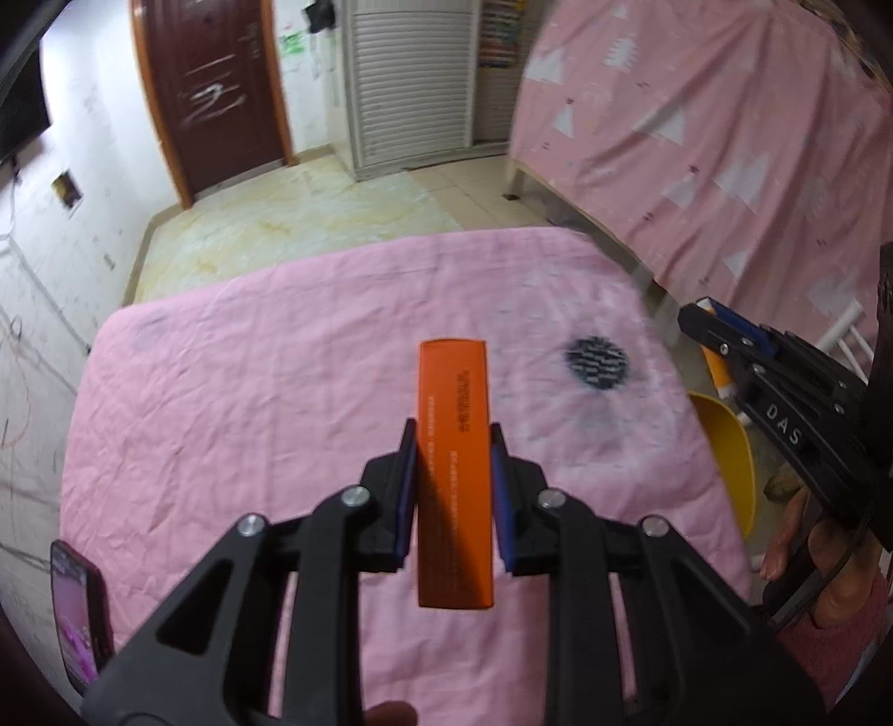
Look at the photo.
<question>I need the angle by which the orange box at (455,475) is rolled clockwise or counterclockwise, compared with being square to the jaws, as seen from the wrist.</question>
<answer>Clockwise by 1°</answer>
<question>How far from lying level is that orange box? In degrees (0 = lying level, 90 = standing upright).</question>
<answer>9°</answer>
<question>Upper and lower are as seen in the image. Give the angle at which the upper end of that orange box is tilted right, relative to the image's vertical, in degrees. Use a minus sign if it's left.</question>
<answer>1</answer>
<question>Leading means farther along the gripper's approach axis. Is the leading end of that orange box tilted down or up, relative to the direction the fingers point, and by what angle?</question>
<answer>Up by 49°</answer>
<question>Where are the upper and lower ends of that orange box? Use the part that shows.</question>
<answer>(457,339) and (453,609)</answer>
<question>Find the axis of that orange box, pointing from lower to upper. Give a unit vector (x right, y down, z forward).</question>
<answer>[0.02, -0.91, 0.41]</answer>
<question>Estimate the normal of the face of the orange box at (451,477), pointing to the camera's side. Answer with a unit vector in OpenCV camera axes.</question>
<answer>[-0.02, -0.40, -0.91]</answer>
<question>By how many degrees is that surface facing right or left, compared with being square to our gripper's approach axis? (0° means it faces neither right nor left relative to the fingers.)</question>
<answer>Left by 2°</answer>
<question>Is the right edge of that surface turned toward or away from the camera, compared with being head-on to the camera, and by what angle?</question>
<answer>Toward by 1°</answer>
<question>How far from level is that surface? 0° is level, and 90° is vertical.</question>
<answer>10°</answer>
